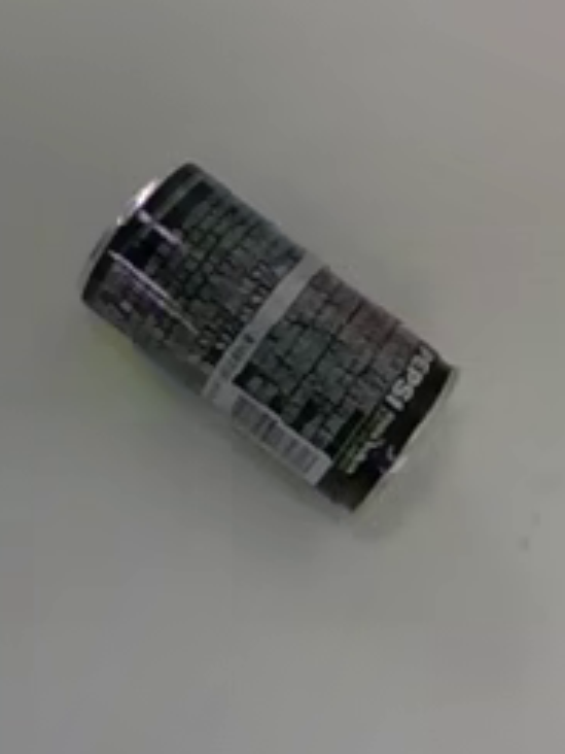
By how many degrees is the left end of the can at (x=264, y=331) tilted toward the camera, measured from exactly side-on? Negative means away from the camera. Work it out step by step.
Ends: left (x=126, y=209); right (x=406, y=455)
Axis, right to left (right, down, forward): x=-0.75, y=-0.65, z=0.08
Result: -7
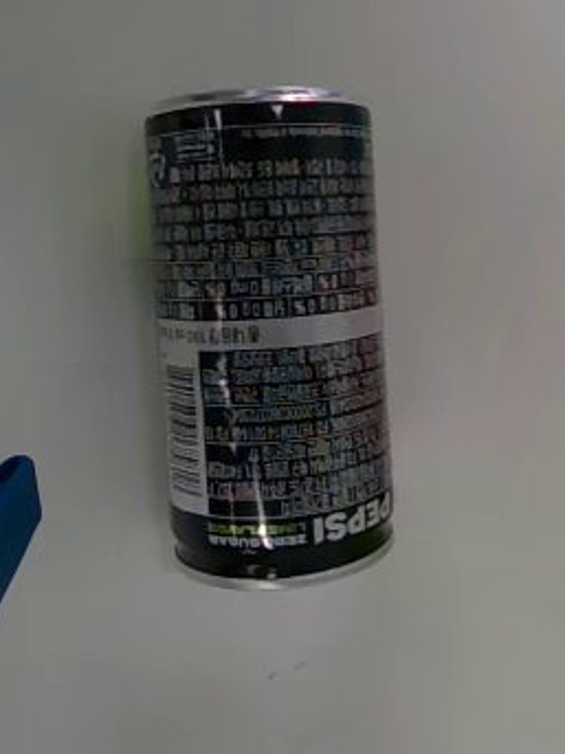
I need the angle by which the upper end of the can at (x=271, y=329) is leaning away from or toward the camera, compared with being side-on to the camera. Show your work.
Ends: upper (x=261, y=89); lower (x=282, y=583)
Axis, lower to upper (right, down, forward): x=-0.05, y=-0.99, z=-0.12
Result: Toward by 4 degrees.
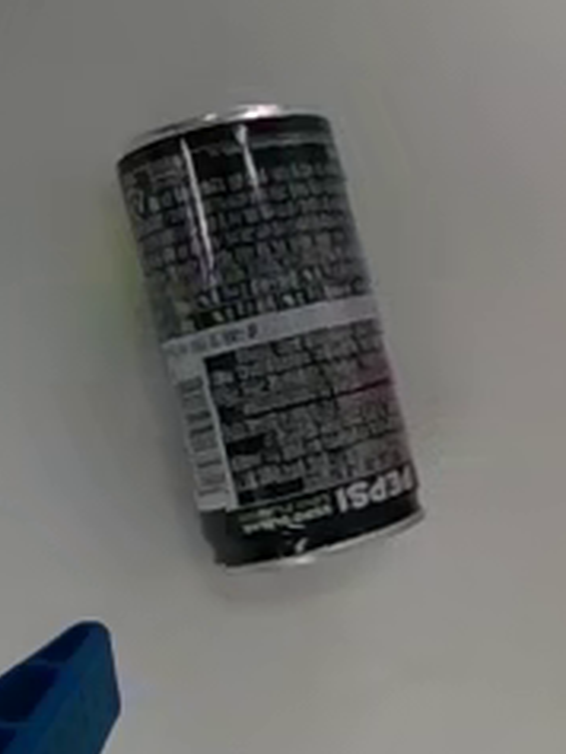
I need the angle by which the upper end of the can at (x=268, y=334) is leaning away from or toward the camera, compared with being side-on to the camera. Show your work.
Ends: upper (x=221, y=111); lower (x=315, y=556)
Axis, lower to upper (right, down, forward): x=-0.21, y=-0.98, z=0.07
Result: Away by 6 degrees.
